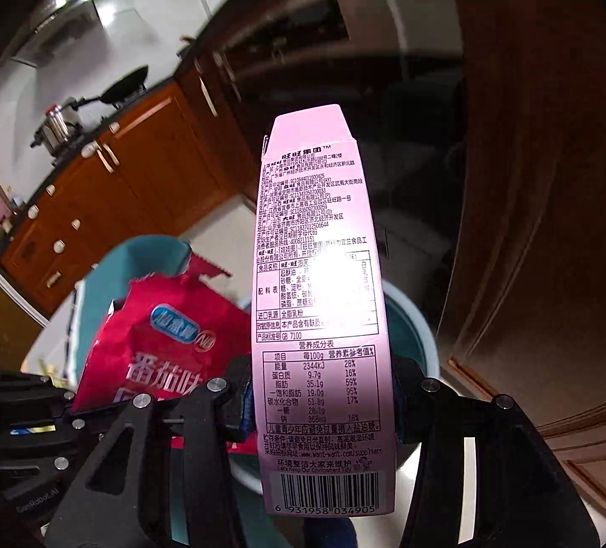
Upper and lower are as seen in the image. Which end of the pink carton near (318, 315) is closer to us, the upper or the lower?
The lower end.

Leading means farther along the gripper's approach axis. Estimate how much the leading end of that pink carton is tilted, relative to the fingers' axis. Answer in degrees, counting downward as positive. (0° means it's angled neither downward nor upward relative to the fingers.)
-55

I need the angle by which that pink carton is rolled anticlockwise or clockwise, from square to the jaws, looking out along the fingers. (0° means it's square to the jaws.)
Anticlockwise by 4 deg.

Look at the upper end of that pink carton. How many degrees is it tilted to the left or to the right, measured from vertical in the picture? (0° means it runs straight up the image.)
To the left by 3 deg.

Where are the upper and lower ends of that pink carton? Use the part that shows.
(309, 105) and (329, 520)

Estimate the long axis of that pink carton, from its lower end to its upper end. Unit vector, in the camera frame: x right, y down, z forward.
[-0.03, -0.94, 0.33]

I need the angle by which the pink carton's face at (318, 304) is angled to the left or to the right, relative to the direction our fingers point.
To the left by 13 deg.

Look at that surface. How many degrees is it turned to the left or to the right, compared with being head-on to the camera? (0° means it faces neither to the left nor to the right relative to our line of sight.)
To the left by 12 deg.

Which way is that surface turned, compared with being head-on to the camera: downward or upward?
Upward.

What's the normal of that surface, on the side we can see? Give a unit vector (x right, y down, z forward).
[-0.26, -0.31, -0.92]

